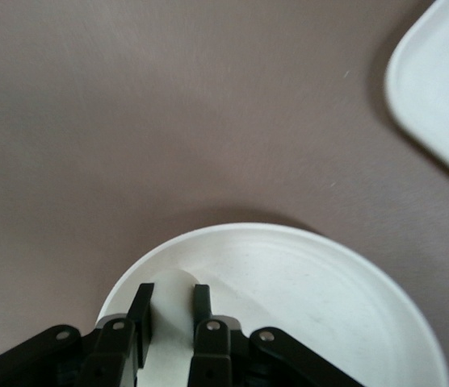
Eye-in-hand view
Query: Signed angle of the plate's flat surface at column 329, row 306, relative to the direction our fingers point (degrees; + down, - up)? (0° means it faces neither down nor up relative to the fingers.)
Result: 3
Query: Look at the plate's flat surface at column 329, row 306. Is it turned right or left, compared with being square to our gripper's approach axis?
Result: left
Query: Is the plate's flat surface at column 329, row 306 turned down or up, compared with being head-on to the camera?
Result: down
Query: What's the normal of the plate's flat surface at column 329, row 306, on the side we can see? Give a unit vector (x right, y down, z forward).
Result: [-0.06, 0.13, -0.99]
